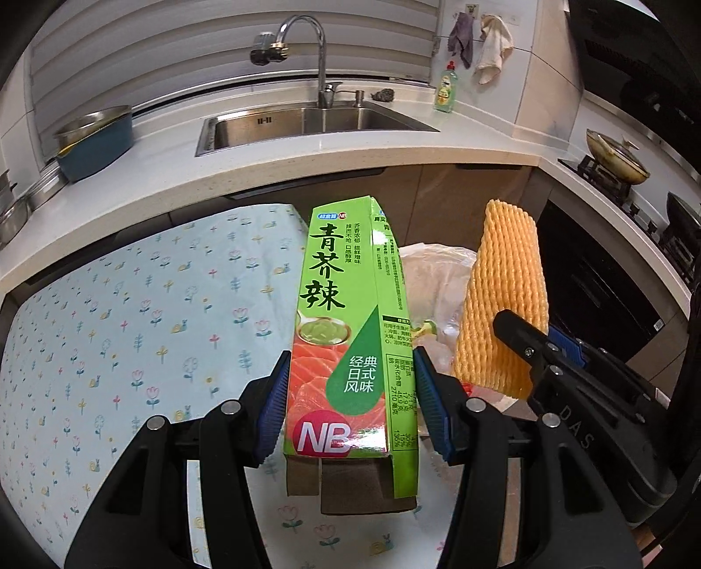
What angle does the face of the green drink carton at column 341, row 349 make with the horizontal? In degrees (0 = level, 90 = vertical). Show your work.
Normal (right, down, forward): [0.06, -0.62, -0.78]
Up: [0.05, -0.67, -0.74]
Result: 4 degrees

